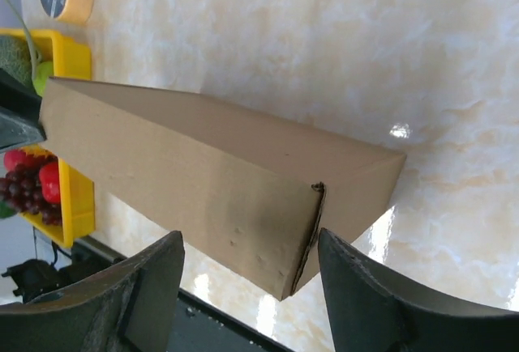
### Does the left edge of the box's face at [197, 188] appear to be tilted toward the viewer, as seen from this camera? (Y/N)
N

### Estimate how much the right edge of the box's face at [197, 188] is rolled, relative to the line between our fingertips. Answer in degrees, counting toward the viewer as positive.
36

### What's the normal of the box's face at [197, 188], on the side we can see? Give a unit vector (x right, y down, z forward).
x=-0.58, y=0.06, z=-0.81

